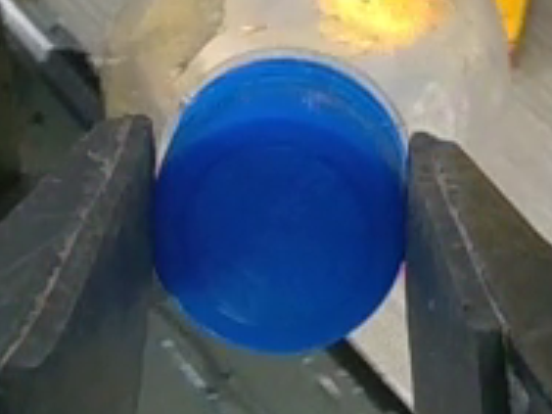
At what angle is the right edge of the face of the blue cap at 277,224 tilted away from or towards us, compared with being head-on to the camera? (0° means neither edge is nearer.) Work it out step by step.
Normal (right, down, forward): x=-0.04, y=0.36, z=-0.93
Result: 2° towards us
